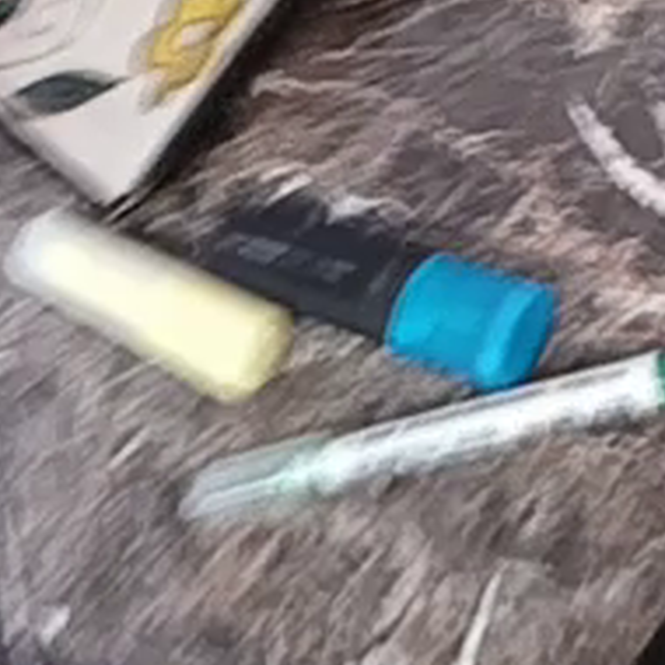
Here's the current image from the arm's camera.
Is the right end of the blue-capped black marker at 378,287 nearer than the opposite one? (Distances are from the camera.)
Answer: yes
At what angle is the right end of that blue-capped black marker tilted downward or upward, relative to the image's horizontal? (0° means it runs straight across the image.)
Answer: 22 degrees down
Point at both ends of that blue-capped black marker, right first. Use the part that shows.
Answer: 542,355 and 214,222
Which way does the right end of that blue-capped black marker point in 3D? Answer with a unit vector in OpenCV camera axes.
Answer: x=0.67, y=0.31, z=-0.67
